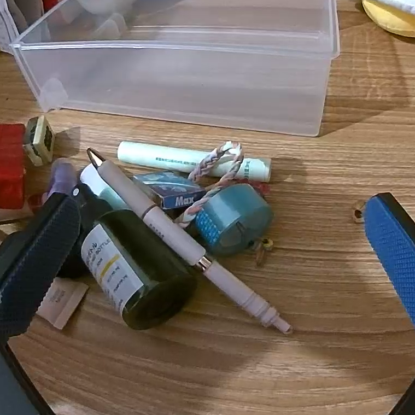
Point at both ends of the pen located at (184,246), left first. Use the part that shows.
(88,148) and (289,332)
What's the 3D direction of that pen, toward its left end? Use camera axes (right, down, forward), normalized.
[-0.73, -0.65, 0.21]
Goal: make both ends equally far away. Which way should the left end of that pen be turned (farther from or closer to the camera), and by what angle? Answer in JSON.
{"turn": "closer", "degrees": 12}
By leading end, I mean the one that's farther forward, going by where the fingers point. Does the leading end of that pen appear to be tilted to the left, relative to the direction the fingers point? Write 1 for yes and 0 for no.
1
